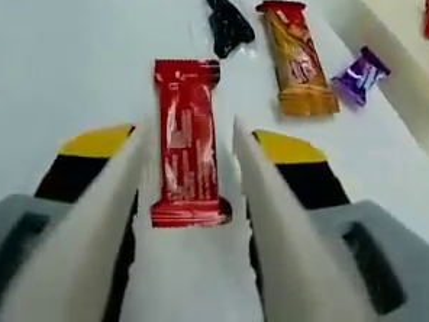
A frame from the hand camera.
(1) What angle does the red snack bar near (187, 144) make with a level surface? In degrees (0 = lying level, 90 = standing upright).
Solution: 2 deg.
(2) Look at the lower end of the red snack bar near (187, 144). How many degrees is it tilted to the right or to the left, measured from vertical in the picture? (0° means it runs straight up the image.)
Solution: 4 deg right.
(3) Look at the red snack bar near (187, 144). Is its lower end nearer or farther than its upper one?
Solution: Nearer.
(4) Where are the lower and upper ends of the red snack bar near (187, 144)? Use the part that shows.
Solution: (193, 228) and (182, 59)
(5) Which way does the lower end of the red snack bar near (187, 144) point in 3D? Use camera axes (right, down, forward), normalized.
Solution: x=0.10, y=0.96, z=-0.25
